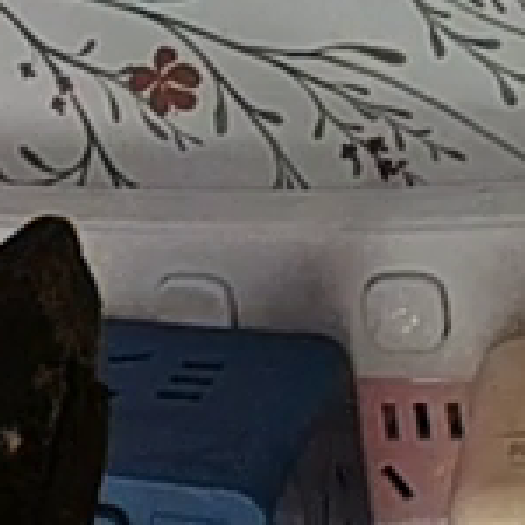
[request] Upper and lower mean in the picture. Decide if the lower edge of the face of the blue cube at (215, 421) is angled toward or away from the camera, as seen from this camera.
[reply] Toward the camera.
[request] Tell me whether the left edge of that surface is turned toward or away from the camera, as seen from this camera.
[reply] Away from the camera.
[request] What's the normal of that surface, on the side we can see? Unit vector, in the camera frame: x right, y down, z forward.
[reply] (-0.08, -0.93, -0.35)
